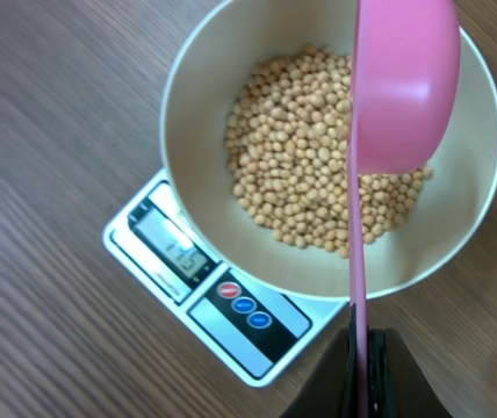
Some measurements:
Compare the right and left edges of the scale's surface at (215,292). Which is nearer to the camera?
the right edge
